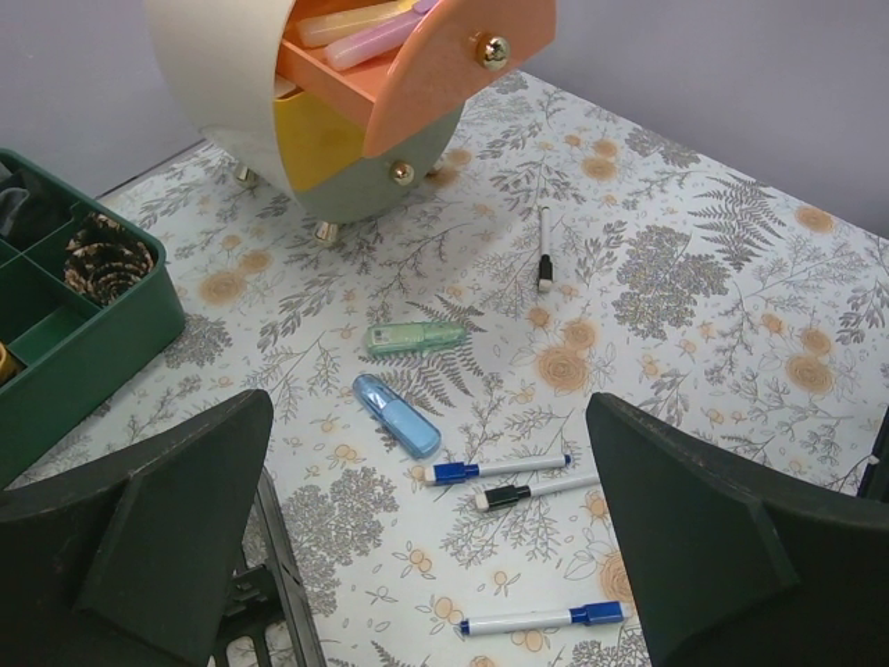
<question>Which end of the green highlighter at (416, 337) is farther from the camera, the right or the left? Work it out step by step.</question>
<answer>Ends: left (365, 341); right (466, 333)
Axis, right to left (right, down, forward): [-0.97, 0.07, -0.24]
Result: right</answer>
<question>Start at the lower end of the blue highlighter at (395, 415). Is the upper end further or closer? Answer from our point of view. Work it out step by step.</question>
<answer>Ends: upper (357, 377); lower (433, 453)
Axis, lower to upper (right, down, forward): [-0.69, -0.59, 0.43]
Result: further</answer>
